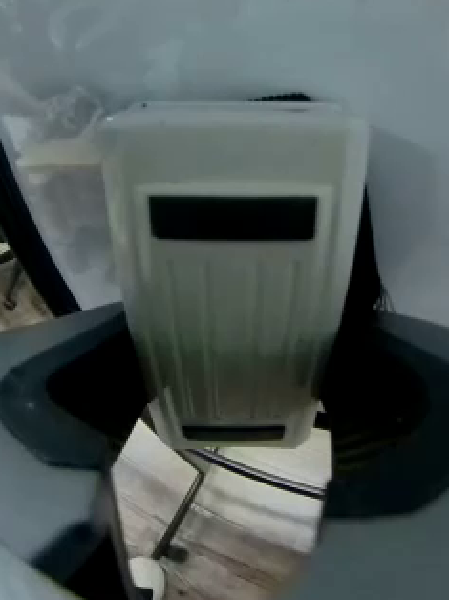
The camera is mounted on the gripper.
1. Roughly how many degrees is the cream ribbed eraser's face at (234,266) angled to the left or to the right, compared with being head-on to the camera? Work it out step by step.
Normal (right, down, forward): x=-0.02, y=0.65, z=-0.76
Result: 0°
